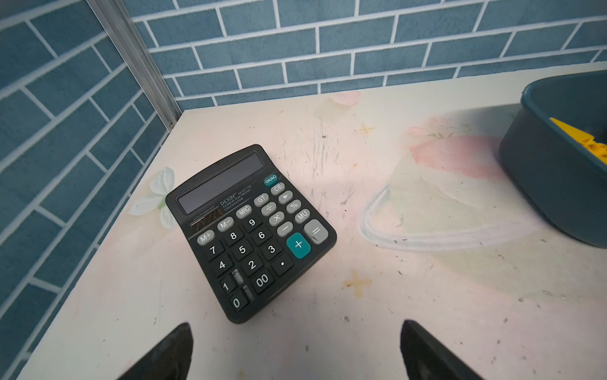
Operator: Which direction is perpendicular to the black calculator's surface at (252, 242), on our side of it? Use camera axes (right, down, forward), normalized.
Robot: x=0.03, y=-0.61, z=-0.80
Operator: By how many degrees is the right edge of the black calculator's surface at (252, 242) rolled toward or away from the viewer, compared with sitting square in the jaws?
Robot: 0°
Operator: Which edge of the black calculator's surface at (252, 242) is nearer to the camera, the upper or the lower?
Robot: Lower
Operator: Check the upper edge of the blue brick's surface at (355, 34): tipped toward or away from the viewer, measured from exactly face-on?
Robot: Toward
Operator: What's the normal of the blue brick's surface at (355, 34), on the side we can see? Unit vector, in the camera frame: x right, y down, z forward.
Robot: x=-0.01, y=0.69, z=-0.72
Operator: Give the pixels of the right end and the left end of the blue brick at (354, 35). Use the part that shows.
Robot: (392, 29) and (319, 41)
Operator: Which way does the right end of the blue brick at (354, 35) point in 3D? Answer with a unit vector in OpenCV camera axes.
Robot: x=0.99, y=-0.08, z=-0.09
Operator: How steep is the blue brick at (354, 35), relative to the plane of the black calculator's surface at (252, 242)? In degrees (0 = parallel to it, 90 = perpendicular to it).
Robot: 9°
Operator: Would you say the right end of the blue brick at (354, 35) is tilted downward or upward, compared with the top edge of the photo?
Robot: Up
